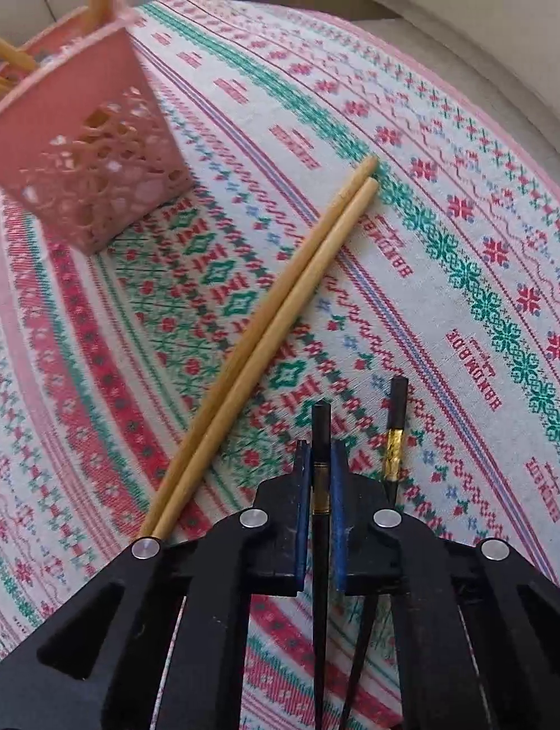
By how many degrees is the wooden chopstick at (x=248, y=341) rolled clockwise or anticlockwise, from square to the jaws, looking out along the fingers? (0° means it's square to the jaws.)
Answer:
32 degrees clockwise.
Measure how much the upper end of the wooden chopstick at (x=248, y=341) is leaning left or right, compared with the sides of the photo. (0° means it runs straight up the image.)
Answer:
31 degrees right.
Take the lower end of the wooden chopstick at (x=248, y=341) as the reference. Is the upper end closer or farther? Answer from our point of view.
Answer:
Farther.
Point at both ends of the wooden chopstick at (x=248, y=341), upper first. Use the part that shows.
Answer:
(x=374, y=156) and (x=142, y=537)
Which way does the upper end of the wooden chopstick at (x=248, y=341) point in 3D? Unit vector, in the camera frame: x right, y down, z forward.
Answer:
(0.51, -0.86, 0.08)
